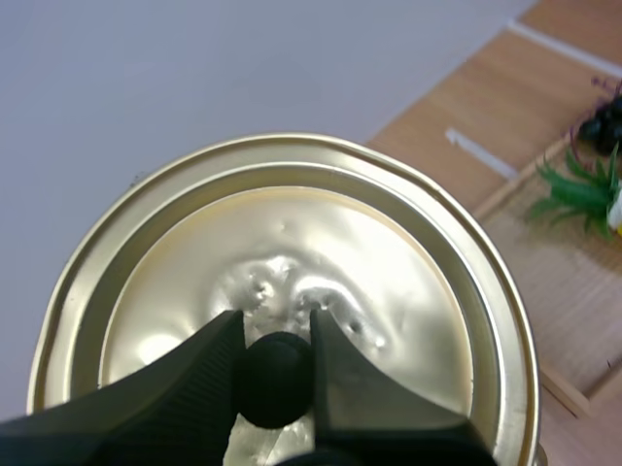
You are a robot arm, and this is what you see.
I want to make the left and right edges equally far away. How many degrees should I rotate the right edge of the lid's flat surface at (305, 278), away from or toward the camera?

Turn it 4 deg away from the camera

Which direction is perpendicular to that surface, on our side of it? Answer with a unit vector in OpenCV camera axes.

(-0.06, -0.18, -0.98)

